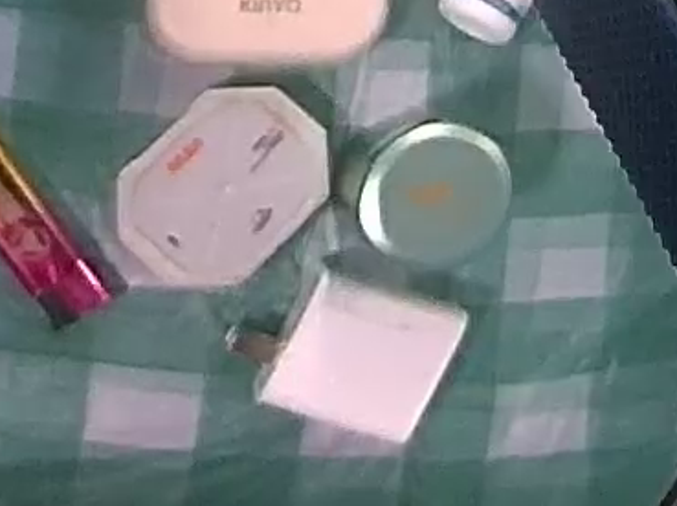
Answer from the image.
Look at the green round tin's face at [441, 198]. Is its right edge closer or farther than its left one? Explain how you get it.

Normal (right, down, forward): x=0.15, y=0.19, z=-0.97
Result: farther

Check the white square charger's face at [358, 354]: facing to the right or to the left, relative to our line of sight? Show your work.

Normal (right, down, forward): x=0.15, y=0.15, z=-0.98
Result: to the right

